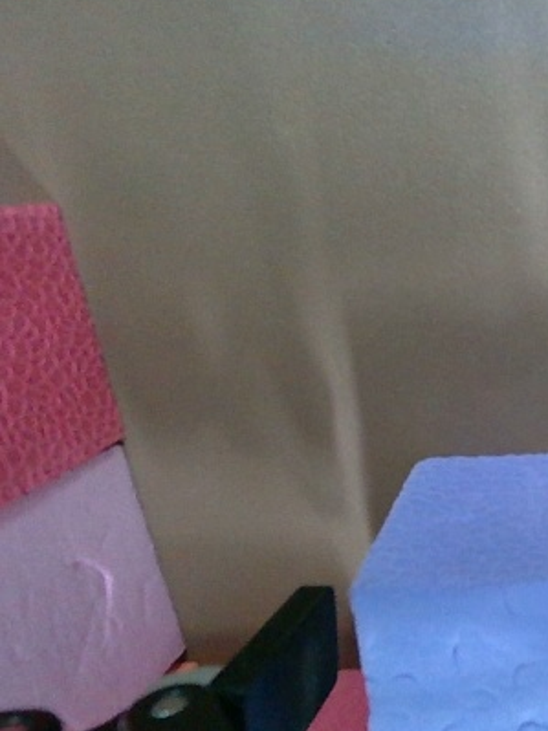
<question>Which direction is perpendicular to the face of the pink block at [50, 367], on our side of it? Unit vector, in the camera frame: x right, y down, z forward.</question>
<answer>[0.90, -0.11, -0.41]</answer>
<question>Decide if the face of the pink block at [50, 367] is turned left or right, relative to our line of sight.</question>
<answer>right</answer>
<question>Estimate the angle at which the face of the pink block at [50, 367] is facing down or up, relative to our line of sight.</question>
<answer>10° up</answer>
